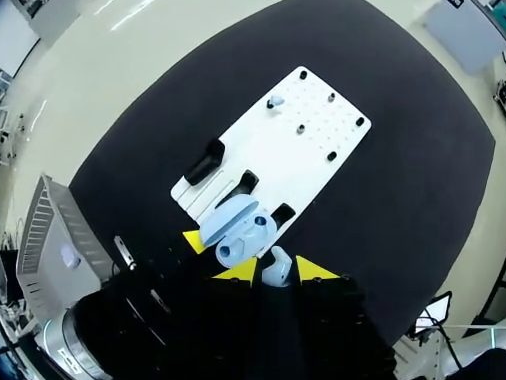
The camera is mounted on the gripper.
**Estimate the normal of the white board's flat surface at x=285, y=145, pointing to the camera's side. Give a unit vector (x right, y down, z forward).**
x=-0.05, y=-0.13, z=-0.99

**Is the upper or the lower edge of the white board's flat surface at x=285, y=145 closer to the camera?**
Lower

